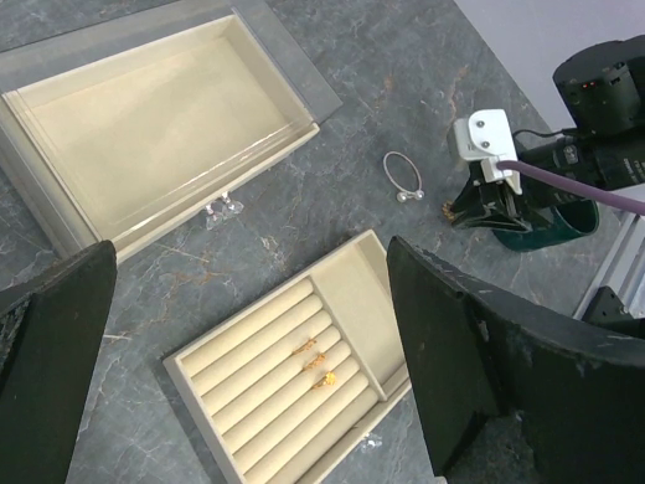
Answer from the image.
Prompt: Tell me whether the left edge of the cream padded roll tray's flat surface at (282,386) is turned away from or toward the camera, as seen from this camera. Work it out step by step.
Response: Normal (right, down, forward): (0.54, -0.29, -0.79)
Result: toward

